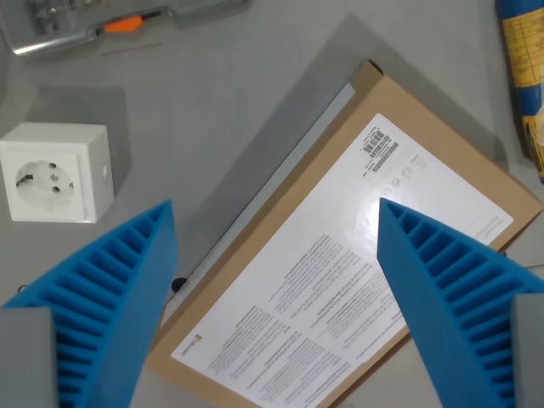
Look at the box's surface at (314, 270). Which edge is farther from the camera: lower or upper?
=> The lower edge.
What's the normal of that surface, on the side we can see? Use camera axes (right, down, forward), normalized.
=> [0.00, 0.41, -0.91]
